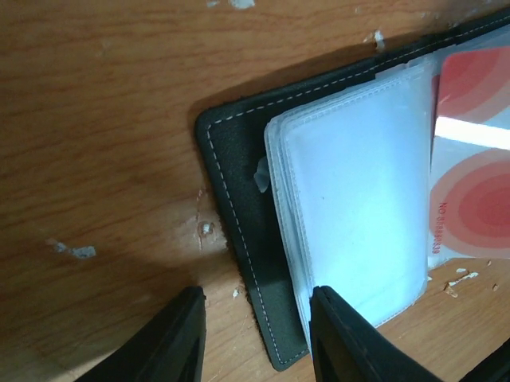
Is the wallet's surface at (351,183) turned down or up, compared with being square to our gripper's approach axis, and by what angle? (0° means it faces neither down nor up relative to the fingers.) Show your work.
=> Normal (right, down, forward): (0.45, 0.30, -0.84)
Fingers: (0.00, -0.42, 0.91)
Result: Up by 5 deg
